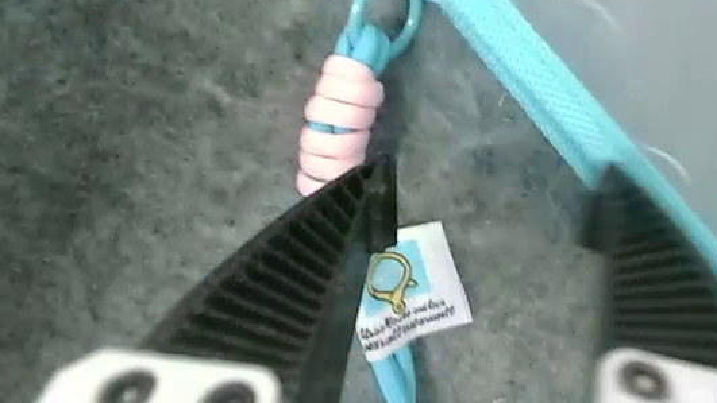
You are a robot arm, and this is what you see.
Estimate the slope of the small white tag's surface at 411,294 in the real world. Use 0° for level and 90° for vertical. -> 0°
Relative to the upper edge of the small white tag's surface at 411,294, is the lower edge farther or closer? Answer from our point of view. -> farther
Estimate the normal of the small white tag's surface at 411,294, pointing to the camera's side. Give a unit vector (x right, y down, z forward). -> [-0.09, 0.31, -0.95]
